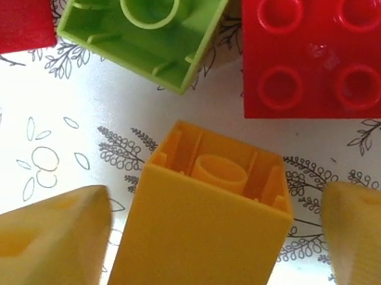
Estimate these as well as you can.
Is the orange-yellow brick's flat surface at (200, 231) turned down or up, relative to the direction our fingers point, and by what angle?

22° up

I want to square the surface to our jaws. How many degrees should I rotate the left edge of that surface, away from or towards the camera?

turn it 6° towards the camera

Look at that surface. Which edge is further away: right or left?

left

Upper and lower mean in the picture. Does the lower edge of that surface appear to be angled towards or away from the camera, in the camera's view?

away

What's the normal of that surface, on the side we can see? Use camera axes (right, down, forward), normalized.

x=-0.16, y=0.27, z=-0.95

